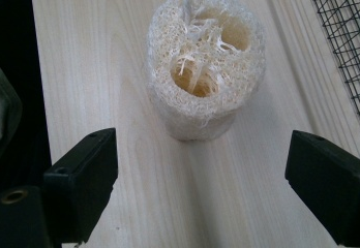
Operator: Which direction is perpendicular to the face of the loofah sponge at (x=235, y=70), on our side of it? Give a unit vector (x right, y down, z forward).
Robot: x=0.12, y=-0.05, z=-0.99
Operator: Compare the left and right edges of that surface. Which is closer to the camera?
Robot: left
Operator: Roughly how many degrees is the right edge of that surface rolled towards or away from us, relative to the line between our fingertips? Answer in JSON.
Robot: {"direction": "away", "degrees": 6}
